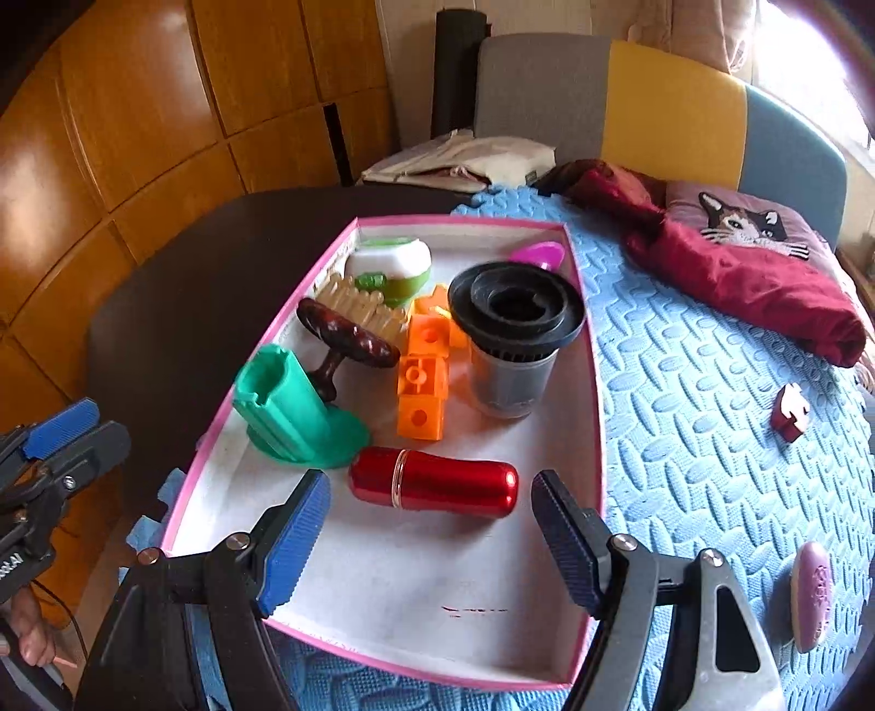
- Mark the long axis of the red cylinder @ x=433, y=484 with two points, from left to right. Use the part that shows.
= x=348, y=472 and x=518, y=492
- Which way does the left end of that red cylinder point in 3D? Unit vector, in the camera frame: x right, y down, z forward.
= (-0.98, -0.06, 0.16)
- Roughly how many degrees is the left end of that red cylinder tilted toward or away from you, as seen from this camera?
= Away from me by 9°.
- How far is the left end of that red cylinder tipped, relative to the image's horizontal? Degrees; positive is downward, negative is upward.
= -7
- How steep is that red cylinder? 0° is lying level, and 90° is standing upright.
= 2°.
